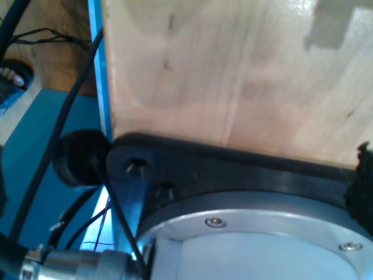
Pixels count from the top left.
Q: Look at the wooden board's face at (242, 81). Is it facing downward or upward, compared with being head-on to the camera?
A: Down
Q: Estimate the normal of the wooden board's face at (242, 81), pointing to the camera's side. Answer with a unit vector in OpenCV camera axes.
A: [-0.13, 0.70, -0.70]
